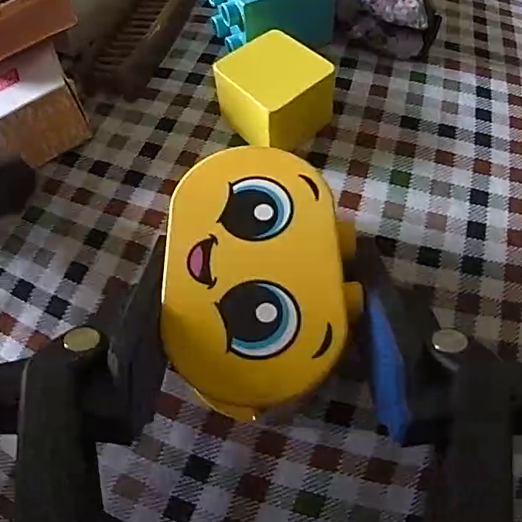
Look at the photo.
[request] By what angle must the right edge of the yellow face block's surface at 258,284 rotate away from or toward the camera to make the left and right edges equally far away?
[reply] Turn it 2° away from the camera.
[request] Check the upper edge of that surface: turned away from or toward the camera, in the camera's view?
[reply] Away.
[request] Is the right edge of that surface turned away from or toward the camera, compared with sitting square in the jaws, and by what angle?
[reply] 2° toward.
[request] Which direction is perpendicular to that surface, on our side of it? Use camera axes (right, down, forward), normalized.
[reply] x=-0.03, y=-0.41, z=-0.91
